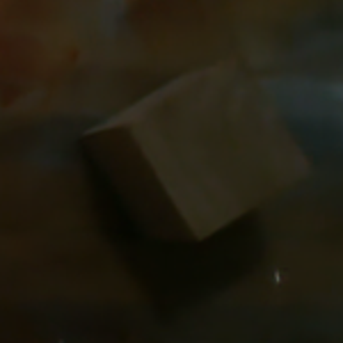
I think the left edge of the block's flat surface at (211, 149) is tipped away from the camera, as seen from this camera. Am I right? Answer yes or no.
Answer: no
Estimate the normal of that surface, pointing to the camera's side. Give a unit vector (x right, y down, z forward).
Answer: (0.40, -0.08, -0.91)
